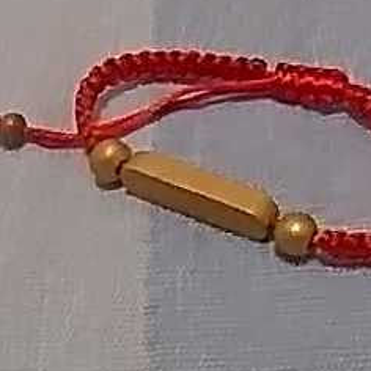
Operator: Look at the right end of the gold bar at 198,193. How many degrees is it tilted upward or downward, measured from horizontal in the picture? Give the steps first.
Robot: Ends: right 275,221; left 121,167
Result: 19° downward
